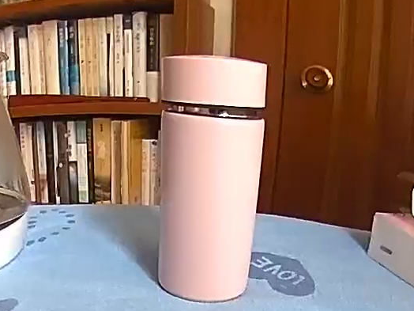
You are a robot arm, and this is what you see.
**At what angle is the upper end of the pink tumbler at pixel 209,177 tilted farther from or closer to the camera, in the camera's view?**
14° closer

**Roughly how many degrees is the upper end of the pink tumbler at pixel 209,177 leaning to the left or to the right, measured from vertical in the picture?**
5° right

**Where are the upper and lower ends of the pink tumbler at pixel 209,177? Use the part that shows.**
218,55 and 198,302

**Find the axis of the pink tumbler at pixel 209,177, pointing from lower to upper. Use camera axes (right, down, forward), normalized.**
[0.08, -0.98, -0.19]

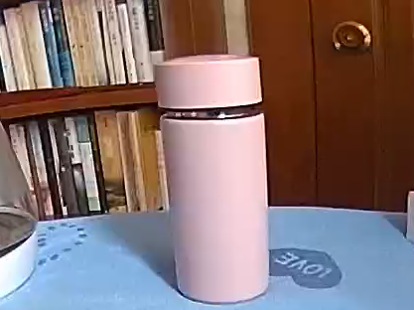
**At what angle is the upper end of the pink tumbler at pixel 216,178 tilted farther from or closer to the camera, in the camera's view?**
16° closer

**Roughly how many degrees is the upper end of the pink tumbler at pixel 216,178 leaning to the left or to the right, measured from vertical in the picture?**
3° left

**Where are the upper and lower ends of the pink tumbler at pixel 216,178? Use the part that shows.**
208,55 and 221,302

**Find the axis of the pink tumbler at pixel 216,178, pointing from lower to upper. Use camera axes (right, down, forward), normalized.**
[-0.05, -0.97, -0.23]

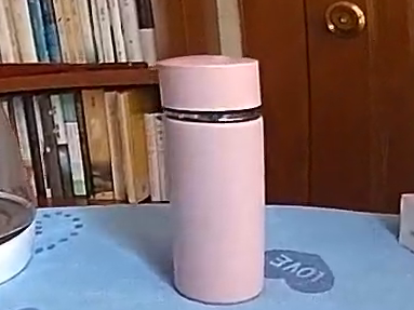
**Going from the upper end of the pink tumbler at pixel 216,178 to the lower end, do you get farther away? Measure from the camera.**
yes

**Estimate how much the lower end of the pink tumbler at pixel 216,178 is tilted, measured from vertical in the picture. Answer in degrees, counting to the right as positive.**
5

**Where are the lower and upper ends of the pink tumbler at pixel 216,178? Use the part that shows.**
224,302 and 203,55

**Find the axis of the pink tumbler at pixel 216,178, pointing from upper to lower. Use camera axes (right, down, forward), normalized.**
[0.06, 0.97, 0.24]

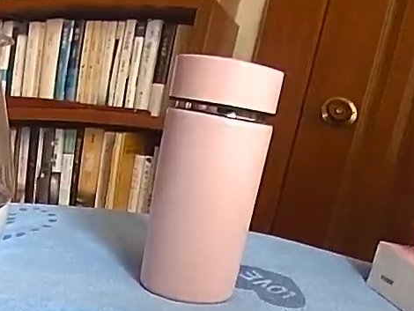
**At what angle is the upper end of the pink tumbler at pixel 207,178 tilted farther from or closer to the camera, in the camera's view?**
9° closer

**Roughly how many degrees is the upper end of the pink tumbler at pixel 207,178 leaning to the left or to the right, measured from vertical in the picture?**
12° right

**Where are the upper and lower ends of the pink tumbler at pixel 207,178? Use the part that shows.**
234,59 and 181,301

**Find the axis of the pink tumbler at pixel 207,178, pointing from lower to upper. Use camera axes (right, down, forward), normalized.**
[0.20, -0.97, -0.11]

